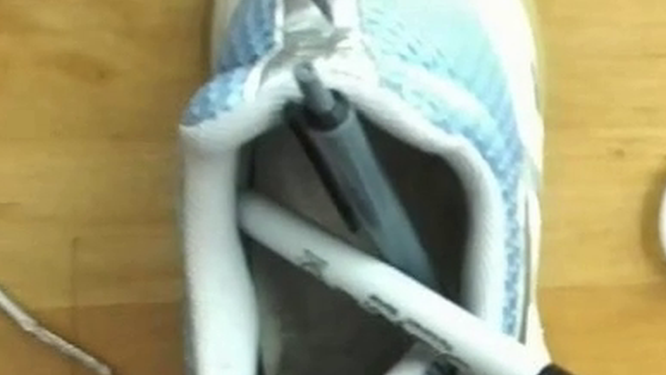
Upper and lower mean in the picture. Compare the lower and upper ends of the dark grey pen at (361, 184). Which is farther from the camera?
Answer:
lower
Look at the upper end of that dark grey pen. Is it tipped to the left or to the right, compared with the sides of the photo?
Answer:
left
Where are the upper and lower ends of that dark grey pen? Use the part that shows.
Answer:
(293, 69) and (426, 294)
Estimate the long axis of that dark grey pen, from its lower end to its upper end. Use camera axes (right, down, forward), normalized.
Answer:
[-0.35, -0.59, -0.73]
